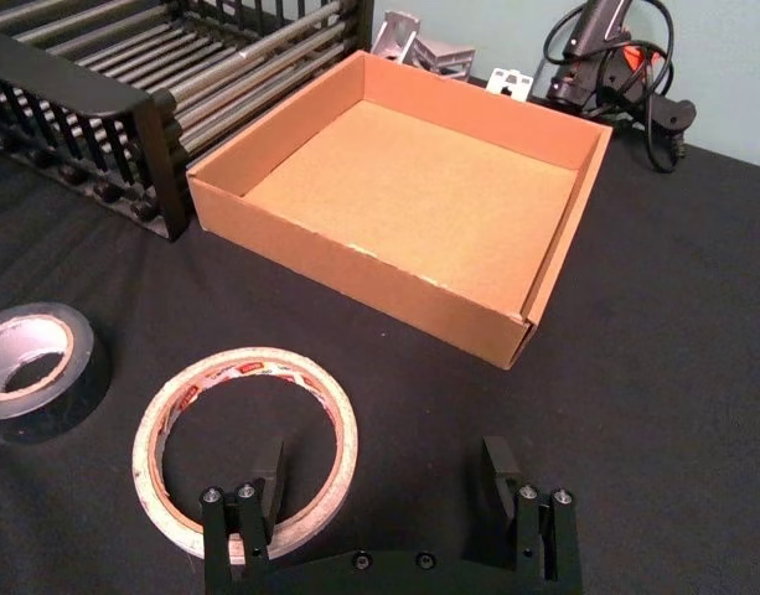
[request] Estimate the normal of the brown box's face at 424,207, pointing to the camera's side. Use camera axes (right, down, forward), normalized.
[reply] x=0.08, y=-0.65, z=-0.75
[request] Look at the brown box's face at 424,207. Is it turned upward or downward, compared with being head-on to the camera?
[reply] Upward
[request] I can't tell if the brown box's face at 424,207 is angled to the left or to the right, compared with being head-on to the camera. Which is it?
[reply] To the right
